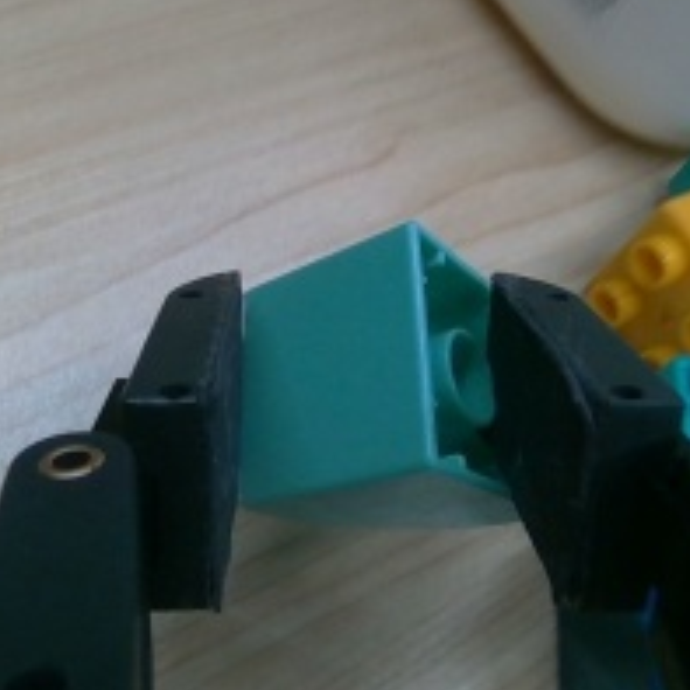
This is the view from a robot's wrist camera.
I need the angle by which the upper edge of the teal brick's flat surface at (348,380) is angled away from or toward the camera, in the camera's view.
23 degrees away from the camera
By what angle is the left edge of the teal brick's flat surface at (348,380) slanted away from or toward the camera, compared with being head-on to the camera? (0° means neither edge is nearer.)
34 degrees away from the camera
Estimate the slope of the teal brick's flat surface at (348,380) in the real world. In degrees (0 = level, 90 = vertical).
45 degrees
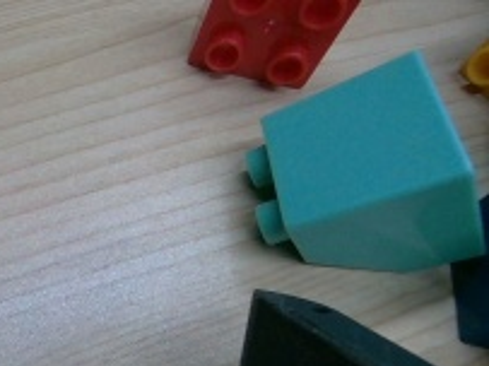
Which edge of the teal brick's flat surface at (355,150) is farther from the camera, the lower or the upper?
the upper edge
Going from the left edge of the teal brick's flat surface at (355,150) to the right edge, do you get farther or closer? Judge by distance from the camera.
closer
